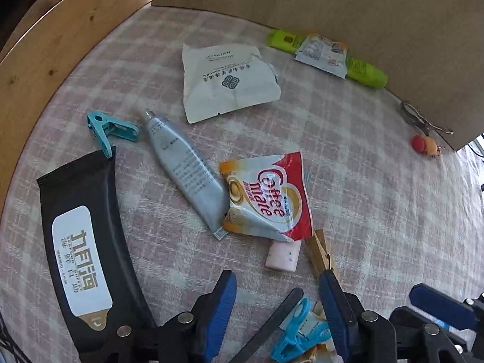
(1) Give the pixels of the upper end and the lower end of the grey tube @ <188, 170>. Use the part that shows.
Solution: <147, 110> and <233, 229>
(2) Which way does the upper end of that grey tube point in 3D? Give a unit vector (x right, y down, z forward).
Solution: (-0.61, -0.79, 0.06)
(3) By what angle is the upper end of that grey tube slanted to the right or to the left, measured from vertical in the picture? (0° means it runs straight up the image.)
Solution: 36° left
